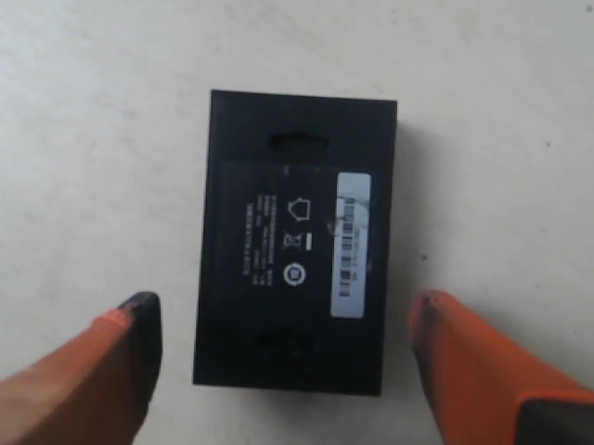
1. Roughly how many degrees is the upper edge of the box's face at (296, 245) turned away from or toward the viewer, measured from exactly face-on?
5° toward the viewer
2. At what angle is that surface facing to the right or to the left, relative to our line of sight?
0°
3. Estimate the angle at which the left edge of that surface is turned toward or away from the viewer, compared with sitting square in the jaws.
1° away from the viewer
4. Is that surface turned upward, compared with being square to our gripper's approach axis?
Yes
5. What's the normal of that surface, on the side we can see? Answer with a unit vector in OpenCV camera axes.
[0.00, 0.04, -1.00]
